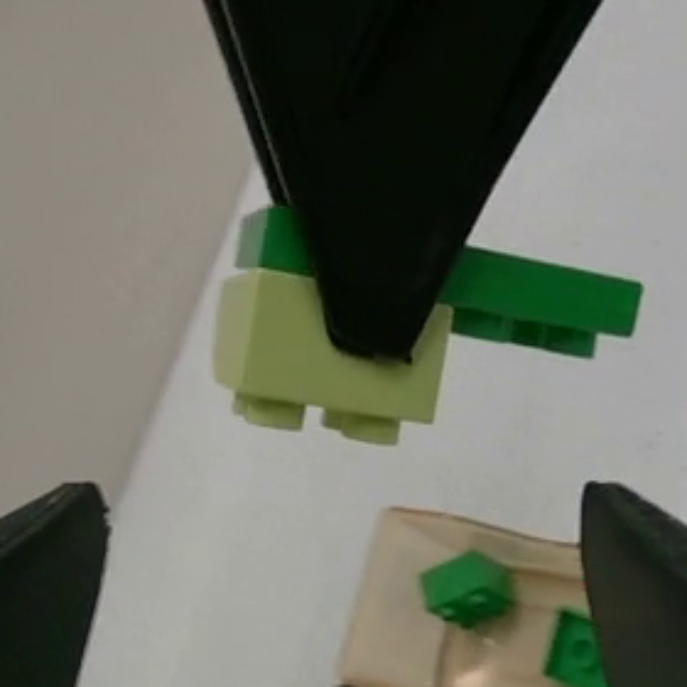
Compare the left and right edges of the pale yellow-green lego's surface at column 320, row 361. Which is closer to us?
The left edge.
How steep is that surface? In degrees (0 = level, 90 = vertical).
60 degrees.
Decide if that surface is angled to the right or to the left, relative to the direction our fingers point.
To the right.
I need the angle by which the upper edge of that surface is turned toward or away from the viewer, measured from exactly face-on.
Toward the viewer by 6 degrees.
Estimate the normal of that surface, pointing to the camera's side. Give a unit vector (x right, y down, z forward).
(0.19, 0.08, -0.98)
